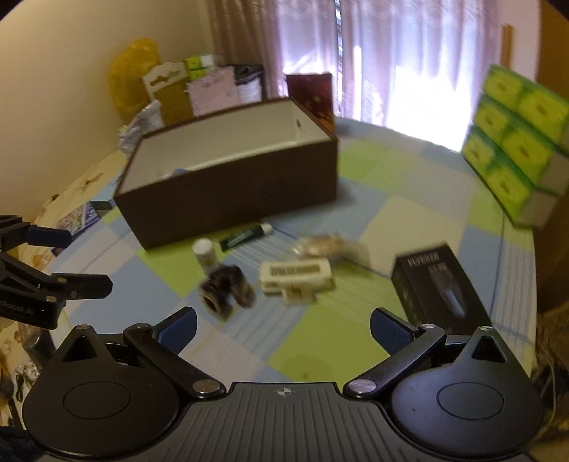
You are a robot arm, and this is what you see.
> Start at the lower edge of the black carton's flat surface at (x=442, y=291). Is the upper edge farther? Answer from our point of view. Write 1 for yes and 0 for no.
1
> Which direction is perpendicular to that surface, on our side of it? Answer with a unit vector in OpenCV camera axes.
[-0.13, -0.69, -0.71]
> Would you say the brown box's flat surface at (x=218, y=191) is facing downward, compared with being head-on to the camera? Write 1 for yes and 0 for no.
1
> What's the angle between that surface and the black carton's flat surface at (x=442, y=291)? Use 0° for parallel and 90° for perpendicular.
88 degrees
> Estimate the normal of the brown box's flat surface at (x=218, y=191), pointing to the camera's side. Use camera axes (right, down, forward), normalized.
[0.25, 0.69, -0.68]
